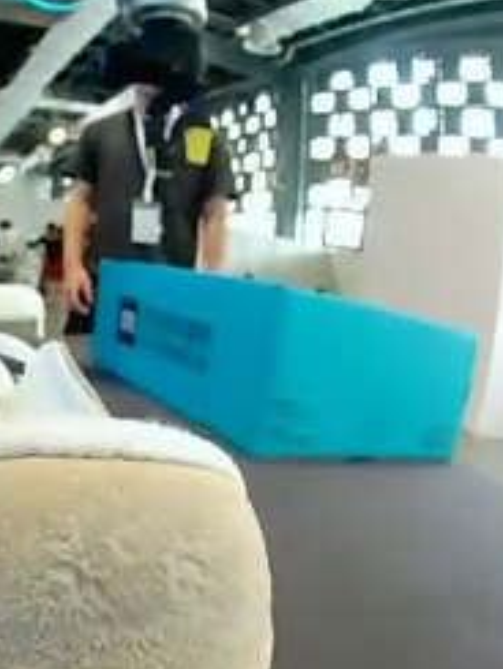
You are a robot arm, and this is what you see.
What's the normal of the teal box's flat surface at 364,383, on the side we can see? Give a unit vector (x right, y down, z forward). [0.57, 0.19, -0.80]
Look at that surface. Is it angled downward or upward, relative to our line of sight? down
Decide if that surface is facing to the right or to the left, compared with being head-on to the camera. right
